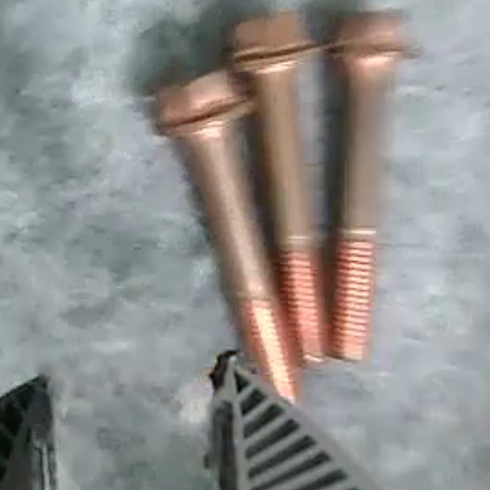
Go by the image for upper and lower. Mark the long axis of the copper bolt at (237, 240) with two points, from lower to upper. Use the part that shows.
(282, 400) and (192, 80)
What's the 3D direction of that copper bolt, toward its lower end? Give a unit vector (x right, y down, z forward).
x=0.25, y=0.91, z=0.31
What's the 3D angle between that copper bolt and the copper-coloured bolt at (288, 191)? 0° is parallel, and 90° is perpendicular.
8 degrees
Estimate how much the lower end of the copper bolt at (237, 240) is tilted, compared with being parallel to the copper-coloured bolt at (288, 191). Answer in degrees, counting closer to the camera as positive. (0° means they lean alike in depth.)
-3
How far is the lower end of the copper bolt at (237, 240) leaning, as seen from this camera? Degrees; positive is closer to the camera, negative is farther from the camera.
-19
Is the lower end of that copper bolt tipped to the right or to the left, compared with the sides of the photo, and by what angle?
16 degrees to the right
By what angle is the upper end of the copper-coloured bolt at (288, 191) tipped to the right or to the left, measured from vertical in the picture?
7 degrees to the left
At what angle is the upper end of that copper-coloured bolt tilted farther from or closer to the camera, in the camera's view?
12 degrees closer to the camera
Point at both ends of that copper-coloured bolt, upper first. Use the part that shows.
(265, 16) and (310, 361)
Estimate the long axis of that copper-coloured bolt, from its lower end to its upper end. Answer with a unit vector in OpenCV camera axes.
x=-0.14, y=-0.96, z=-0.26
